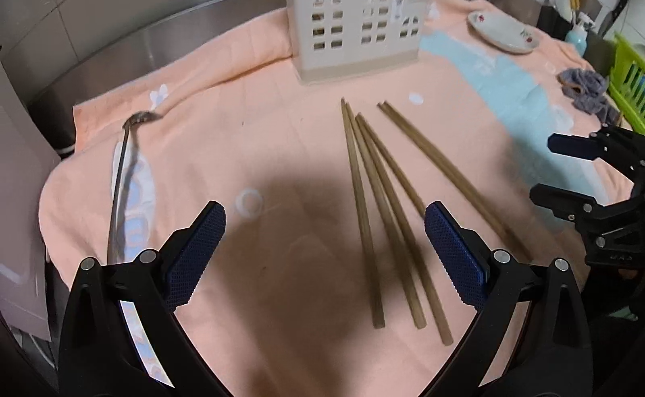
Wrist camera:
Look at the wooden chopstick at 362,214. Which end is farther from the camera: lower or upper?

Upper

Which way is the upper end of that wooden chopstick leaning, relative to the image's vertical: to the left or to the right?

Left

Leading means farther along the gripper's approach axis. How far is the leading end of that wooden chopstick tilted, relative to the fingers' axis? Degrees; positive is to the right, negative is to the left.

-4

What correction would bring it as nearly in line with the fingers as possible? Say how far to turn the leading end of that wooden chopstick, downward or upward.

Turn it down by 31 degrees

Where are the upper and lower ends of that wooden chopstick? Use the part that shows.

342,98 and 379,328

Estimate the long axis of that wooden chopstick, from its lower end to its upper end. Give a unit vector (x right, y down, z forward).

x=-0.06, y=-0.88, z=0.48

